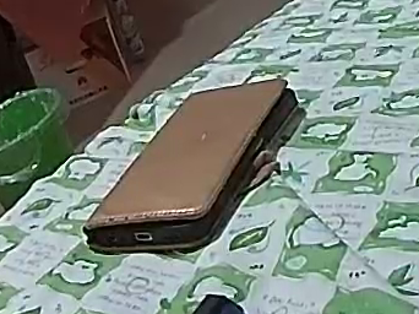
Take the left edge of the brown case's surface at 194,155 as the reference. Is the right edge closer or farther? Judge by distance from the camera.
closer
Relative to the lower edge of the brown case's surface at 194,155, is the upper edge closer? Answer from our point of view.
nope
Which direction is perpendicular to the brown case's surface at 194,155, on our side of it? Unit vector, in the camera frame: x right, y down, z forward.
(-0.31, -0.86, -0.41)
